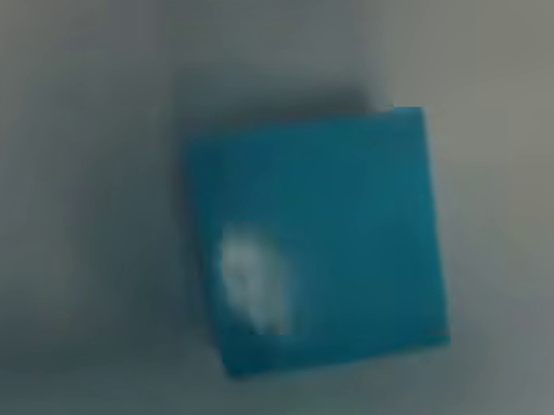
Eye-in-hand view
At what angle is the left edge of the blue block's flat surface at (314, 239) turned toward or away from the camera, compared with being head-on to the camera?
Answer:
7° toward the camera
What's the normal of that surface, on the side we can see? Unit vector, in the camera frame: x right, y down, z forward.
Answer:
x=0.09, y=-0.03, z=-1.00
